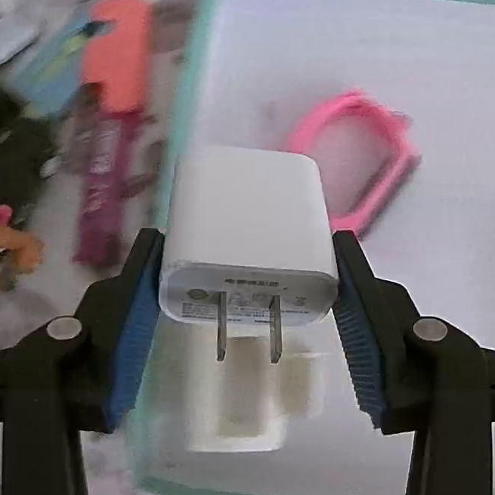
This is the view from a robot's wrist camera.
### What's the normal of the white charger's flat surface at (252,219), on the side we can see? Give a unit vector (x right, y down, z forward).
x=0.11, y=-0.51, z=-0.85

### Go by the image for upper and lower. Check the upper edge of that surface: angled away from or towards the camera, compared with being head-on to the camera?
Away

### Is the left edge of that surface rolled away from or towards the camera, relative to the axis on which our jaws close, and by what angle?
6° towards

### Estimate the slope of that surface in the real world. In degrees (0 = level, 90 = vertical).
24°

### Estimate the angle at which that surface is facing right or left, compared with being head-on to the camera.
8° right

